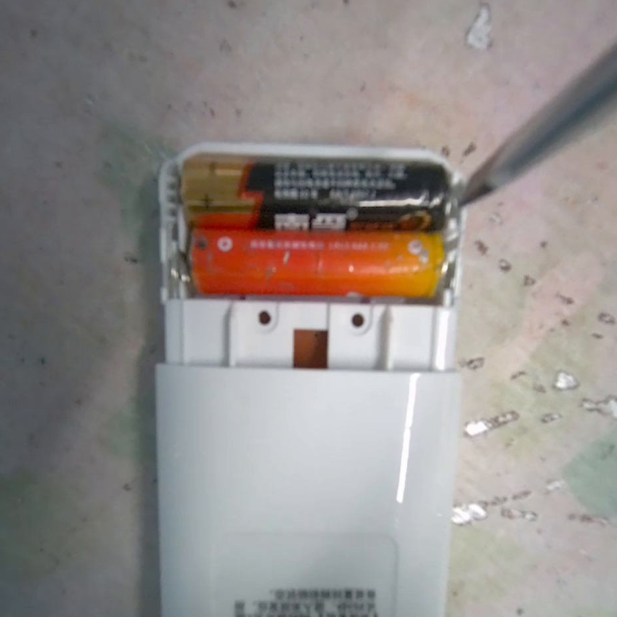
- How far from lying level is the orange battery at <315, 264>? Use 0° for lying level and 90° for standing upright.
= 2°
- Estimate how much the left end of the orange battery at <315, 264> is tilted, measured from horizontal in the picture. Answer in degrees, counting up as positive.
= 2
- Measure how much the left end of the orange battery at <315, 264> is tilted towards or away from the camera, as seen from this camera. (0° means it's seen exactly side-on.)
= towards by 4°
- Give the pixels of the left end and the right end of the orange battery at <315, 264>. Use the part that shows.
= <189, 260> and <443, 269>
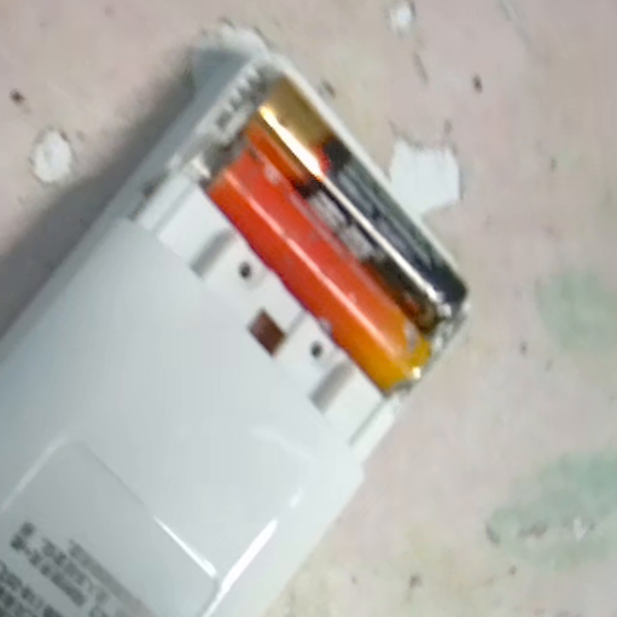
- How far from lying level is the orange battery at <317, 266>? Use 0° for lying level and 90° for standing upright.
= 0°
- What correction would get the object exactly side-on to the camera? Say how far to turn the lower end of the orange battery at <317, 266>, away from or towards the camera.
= turn it towards the camera by 22°
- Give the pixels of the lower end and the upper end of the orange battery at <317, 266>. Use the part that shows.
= <414, 376> and <224, 162>
